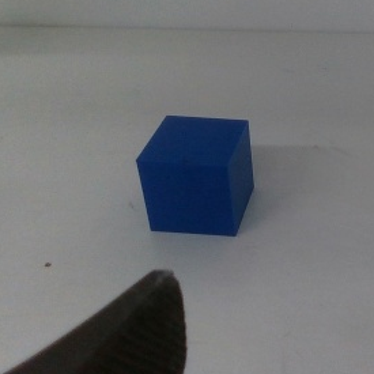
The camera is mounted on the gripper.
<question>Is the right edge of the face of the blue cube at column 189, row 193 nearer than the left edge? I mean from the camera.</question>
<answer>yes</answer>
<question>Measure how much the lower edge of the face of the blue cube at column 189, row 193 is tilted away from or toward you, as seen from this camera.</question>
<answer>41° away</answer>
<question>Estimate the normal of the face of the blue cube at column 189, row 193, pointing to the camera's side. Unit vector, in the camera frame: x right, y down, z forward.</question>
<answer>[-0.26, 0.62, -0.74]</answer>
